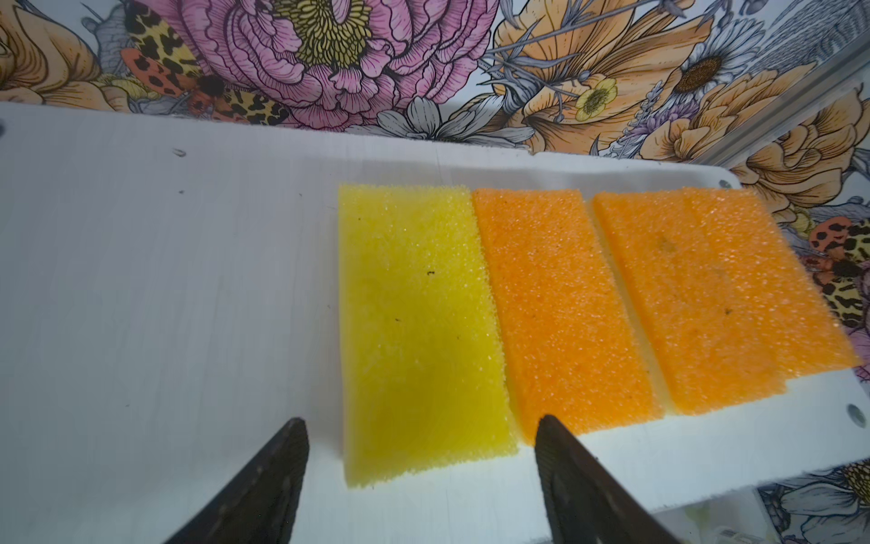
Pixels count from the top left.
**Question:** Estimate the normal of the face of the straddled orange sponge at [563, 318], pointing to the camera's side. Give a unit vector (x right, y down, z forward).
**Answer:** x=0.26, y=-0.38, z=-0.89

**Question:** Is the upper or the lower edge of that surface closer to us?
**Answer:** lower

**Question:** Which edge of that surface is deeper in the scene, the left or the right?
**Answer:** right

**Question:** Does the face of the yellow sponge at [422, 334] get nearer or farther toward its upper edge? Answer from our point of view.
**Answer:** farther

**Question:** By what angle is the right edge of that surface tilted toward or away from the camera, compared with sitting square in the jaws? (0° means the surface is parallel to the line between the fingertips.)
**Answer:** away by 12 degrees

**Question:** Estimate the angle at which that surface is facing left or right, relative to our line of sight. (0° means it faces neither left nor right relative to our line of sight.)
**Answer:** right by 12 degrees

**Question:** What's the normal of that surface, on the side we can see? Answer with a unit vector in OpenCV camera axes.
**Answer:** x=0.24, y=-0.39, z=-0.89

